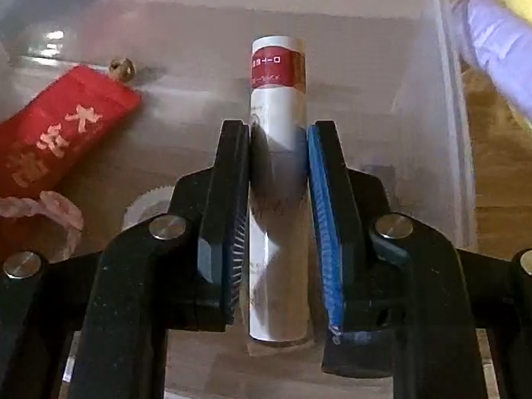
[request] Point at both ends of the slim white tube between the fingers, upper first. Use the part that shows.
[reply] column 275, row 36 and column 279, row 344
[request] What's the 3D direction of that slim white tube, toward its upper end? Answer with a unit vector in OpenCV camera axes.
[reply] x=-0.01, y=-1.00, z=0.00
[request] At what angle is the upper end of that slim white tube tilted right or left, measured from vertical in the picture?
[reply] 1° left.
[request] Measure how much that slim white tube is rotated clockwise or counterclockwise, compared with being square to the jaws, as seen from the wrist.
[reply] 1° counterclockwise.
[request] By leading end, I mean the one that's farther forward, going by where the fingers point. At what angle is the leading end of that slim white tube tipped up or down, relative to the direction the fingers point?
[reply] 54° up.
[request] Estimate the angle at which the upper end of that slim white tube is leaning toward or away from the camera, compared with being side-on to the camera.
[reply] 1° away from the camera.
